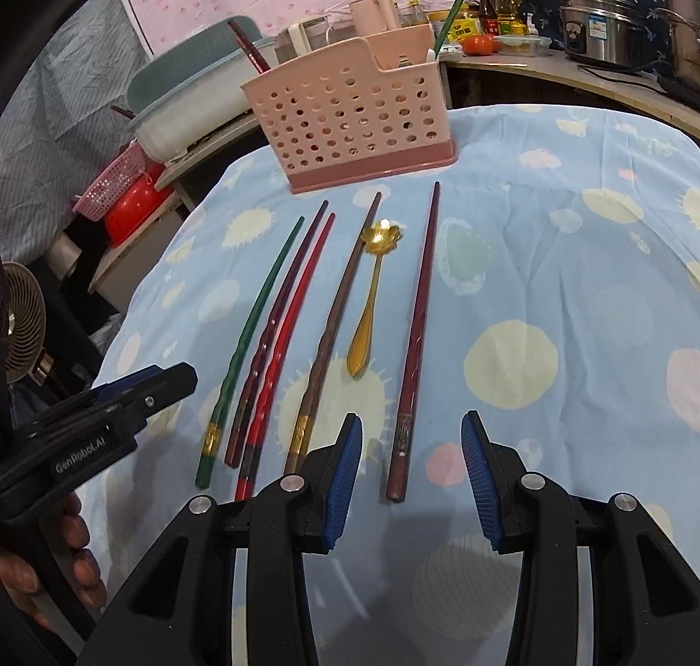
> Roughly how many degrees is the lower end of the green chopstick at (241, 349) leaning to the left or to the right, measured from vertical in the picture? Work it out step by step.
Ends: lower (201, 489); upper (303, 216)
Result: to the left by 20°
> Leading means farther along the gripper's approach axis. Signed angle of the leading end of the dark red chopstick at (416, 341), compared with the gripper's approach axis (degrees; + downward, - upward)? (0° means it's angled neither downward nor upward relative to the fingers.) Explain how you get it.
Ends: upper (437, 181); lower (394, 502)
Axis, lower to upper (right, down, forward): x=0.22, y=-0.83, z=0.51
Fingers: x=0.19, y=-0.22, z=0.96
Result: -44
